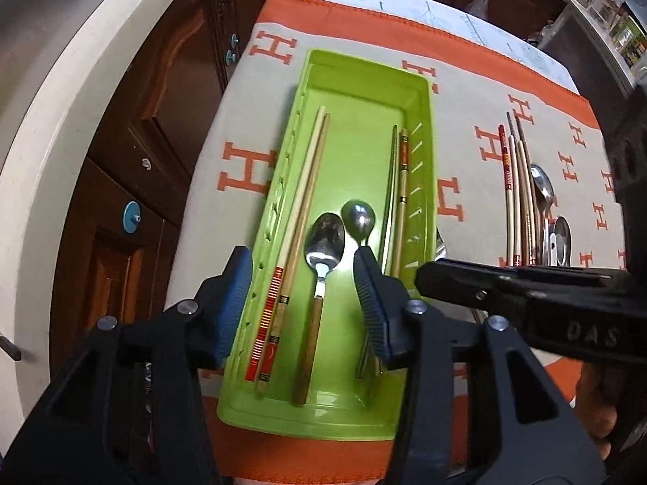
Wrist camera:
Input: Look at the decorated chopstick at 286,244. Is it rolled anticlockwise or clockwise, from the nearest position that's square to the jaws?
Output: clockwise
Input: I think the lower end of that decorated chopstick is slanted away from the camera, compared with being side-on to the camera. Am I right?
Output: no
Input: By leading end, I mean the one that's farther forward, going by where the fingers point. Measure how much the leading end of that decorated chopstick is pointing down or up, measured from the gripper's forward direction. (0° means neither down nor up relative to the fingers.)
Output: up by 49°
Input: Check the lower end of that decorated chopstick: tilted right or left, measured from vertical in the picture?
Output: left
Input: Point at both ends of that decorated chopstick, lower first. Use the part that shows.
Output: 249,381 and 323,106
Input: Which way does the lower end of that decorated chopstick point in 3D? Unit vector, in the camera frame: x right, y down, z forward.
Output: [-0.22, 0.95, -0.22]
